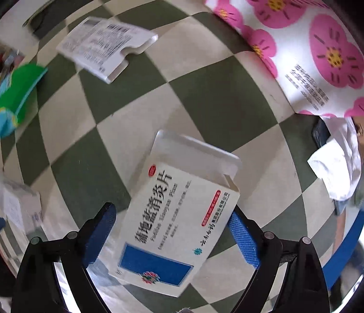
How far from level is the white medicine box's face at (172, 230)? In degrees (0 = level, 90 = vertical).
3 degrees
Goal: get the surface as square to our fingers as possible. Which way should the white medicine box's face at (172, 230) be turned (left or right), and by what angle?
Turn it 4 degrees right
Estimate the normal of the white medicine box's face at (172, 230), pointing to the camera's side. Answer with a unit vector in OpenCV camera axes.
x=0.02, y=-0.06, z=-1.00
